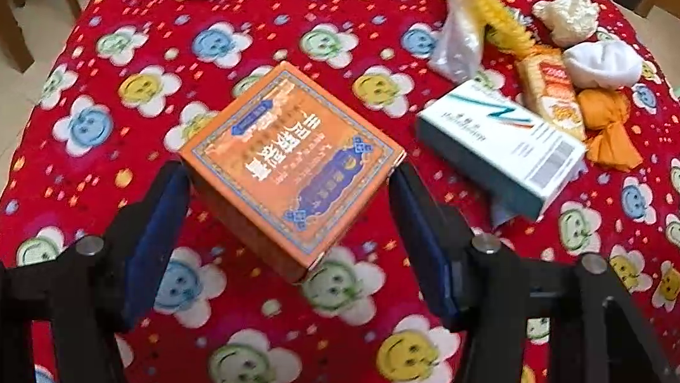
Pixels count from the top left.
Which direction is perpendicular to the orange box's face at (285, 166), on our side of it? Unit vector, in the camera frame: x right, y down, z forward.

[0.19, -0.33, -0.92]

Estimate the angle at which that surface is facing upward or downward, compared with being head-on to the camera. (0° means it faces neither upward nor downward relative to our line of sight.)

23° up

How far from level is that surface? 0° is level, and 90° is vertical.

6°

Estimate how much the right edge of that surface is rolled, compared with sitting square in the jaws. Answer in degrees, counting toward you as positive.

-4

